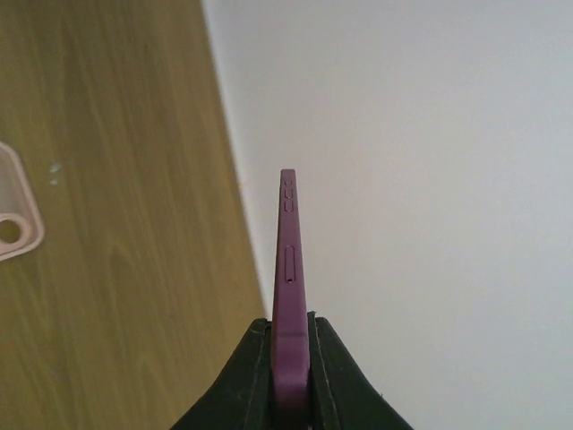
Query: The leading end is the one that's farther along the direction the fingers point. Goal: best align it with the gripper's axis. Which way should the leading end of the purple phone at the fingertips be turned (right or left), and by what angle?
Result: 0°
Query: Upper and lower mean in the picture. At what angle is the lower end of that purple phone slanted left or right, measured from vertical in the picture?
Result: Right by 1°
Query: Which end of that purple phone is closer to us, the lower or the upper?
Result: The lower end
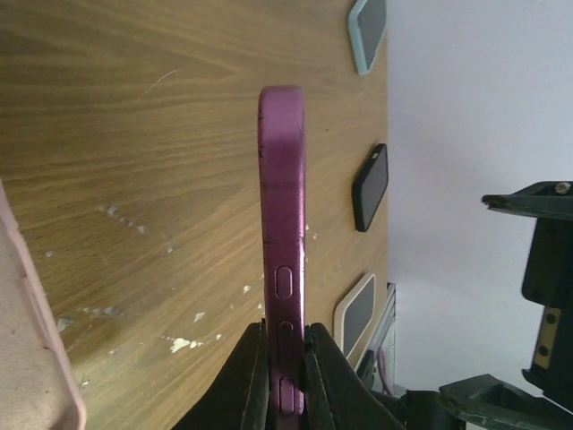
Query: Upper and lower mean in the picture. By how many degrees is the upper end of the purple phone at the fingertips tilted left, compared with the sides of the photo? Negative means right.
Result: 0
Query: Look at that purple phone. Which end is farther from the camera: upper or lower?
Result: The lower end
